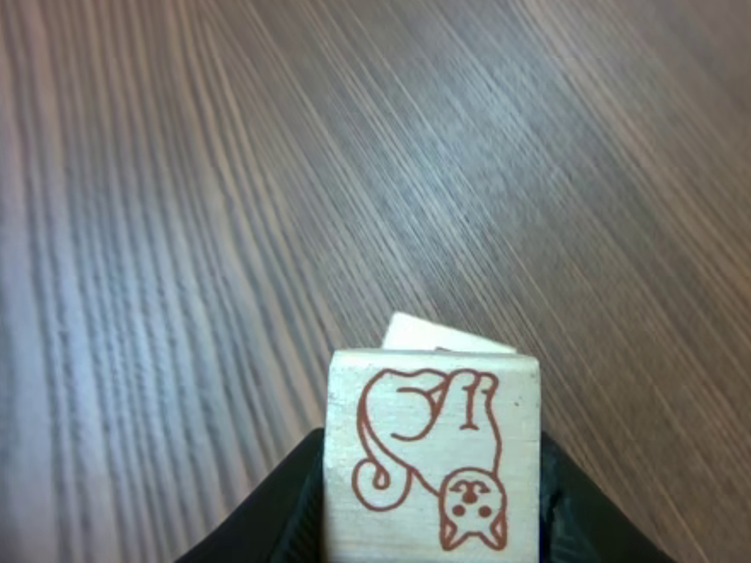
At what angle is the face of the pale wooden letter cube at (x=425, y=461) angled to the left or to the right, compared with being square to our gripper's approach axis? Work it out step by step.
Normal (right, down, forward): (-0.21, -0.16, -0.97)
Fingers: (0.10, -0.46, 0.88)
Result: left by 8°
